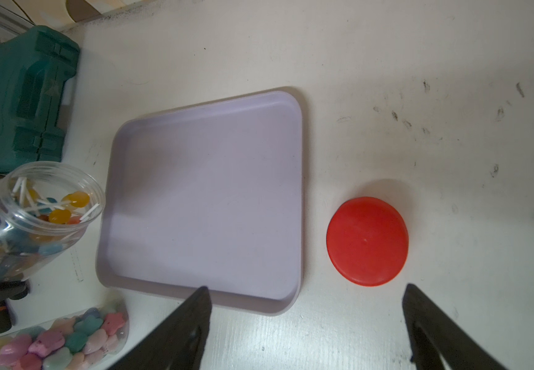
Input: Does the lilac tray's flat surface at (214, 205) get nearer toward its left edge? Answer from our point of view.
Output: no
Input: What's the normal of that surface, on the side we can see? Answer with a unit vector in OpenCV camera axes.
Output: (-0.46, -0.13, -0.88)
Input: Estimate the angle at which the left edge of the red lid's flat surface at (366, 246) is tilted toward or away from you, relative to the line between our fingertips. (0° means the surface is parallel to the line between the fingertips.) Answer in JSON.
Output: {"direction": "away", "degrees": 16}
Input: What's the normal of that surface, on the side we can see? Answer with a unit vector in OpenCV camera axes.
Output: (-0.43, -0.13, -0.89)
